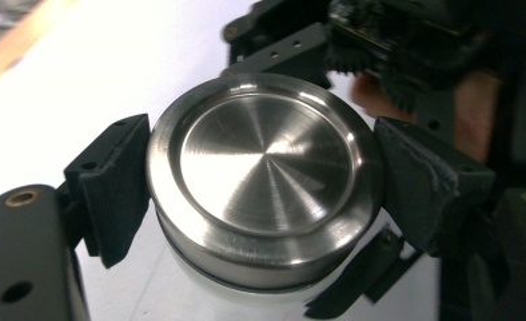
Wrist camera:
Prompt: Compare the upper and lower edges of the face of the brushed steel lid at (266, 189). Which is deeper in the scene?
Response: upper

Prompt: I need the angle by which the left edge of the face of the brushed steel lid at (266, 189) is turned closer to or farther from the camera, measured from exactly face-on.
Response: closer by 6 degrees

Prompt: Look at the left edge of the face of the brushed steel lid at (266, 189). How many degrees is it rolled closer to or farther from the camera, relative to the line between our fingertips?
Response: closer by 2 degrees

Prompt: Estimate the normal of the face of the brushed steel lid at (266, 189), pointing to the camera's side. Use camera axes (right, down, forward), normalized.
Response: x=0.09, y=-0.50, z=-0.86

